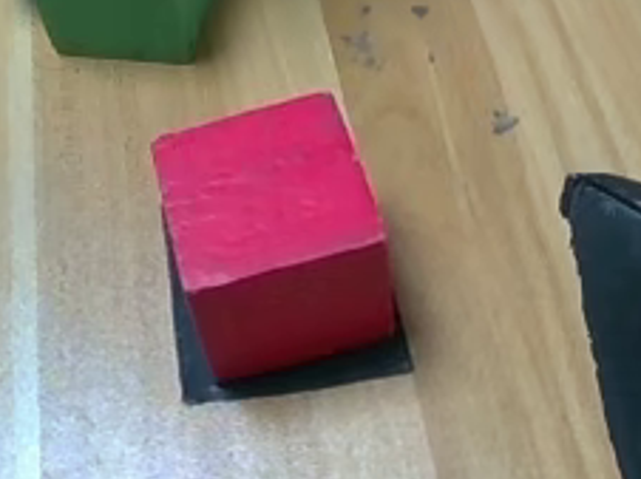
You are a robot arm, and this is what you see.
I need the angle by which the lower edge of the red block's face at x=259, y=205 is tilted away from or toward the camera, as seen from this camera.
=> Toward the camera by 33°
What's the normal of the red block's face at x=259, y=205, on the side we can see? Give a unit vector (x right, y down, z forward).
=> [-0.05, -0.51, -0.86]
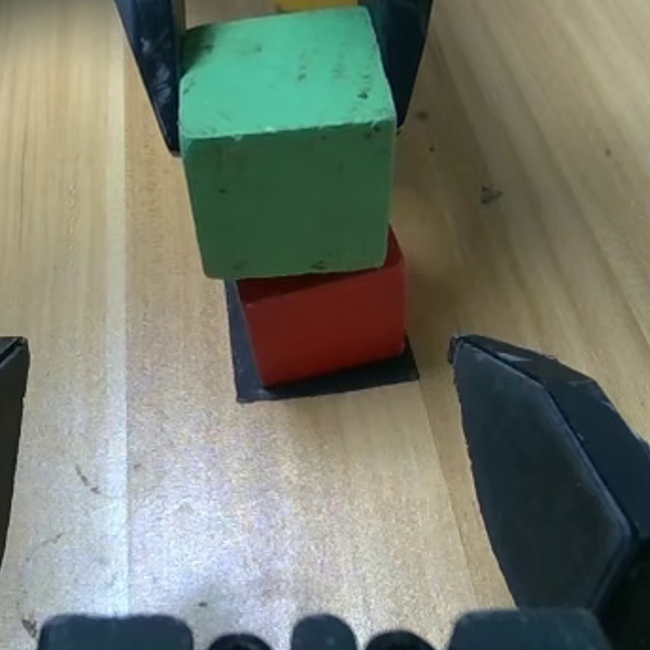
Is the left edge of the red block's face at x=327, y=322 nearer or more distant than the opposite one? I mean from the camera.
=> Nearer
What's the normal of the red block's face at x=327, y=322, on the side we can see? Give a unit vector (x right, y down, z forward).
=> [0.25, 0.75, -0.61]
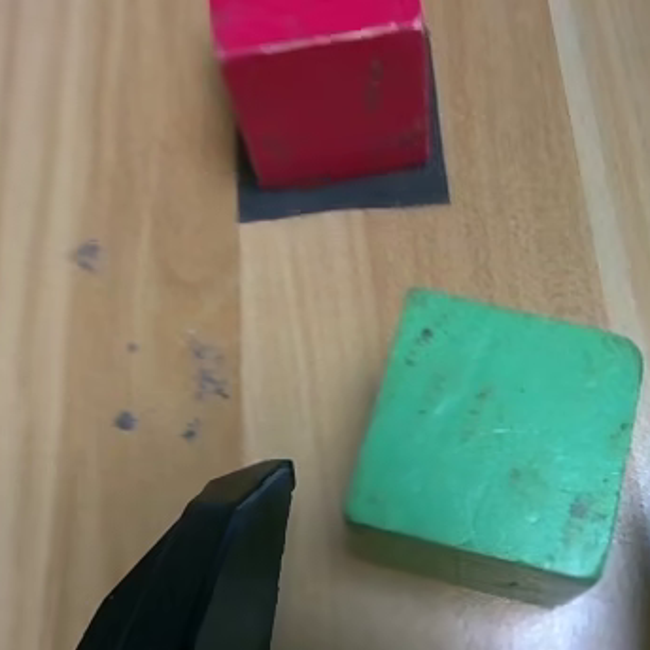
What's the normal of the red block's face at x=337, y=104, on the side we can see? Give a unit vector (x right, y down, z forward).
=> [0.12, 0.85, -0.51]
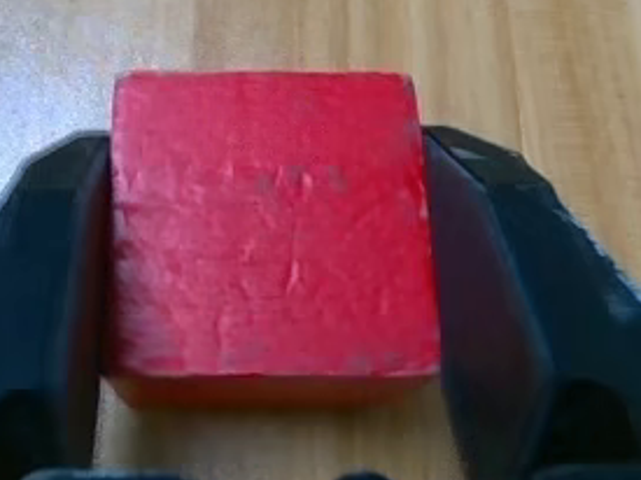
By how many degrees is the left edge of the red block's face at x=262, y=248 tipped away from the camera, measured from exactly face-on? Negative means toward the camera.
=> -5
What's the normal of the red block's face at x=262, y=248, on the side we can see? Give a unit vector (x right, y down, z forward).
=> [0.14, -0.29, -0.95]
